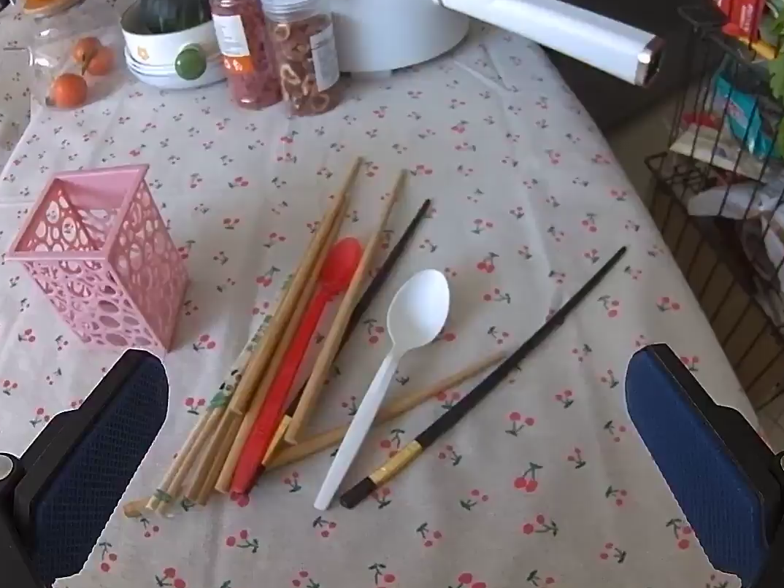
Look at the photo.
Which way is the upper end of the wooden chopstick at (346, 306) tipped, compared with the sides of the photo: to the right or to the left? right
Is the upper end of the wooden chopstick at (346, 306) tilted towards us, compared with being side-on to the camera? no
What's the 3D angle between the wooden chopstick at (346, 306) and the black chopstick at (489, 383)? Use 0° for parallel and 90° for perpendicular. 34 deg
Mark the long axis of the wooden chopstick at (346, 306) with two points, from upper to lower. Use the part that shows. (404, 169) and (289, 443)
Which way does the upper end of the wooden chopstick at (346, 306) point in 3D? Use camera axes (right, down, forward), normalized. x=0.26, y=-0.74, z=0.62
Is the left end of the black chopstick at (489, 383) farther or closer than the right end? closer
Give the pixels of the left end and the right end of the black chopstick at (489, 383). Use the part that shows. (342, 505) and (625, 246)
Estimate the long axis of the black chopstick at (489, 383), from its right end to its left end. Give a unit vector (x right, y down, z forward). x=-0.75, y=0.55, z=-0.37
